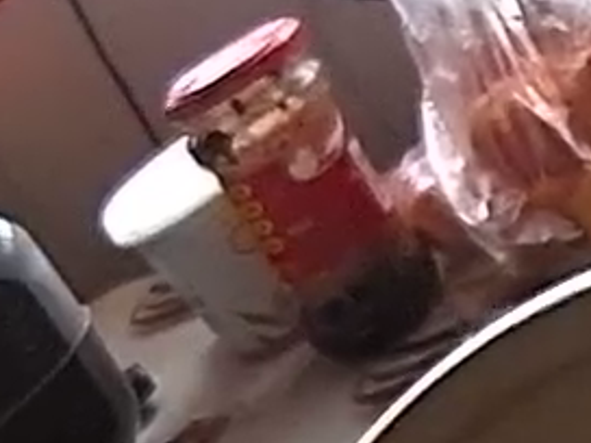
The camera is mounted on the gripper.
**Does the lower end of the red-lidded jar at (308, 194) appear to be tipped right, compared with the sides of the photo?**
Yes.

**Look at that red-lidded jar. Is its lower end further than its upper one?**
Yes.

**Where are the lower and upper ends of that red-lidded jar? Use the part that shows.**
(396, 341) and (224, 44)

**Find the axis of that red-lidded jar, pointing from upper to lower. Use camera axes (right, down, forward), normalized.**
(0.51, 0.81, 0.29)

